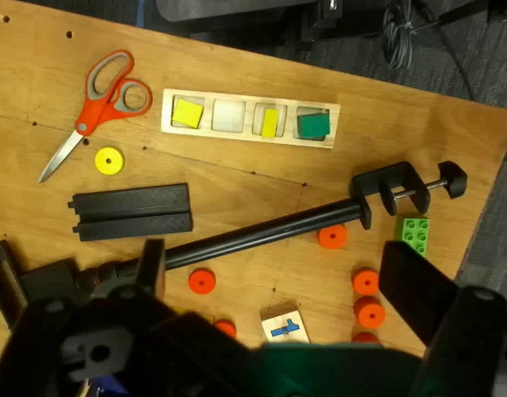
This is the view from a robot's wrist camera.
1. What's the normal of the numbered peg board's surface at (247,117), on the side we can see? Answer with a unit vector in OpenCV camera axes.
[0.04, 0.22, -0.97]
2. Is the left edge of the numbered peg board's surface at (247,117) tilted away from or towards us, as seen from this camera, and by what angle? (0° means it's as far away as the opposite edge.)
2° towards us
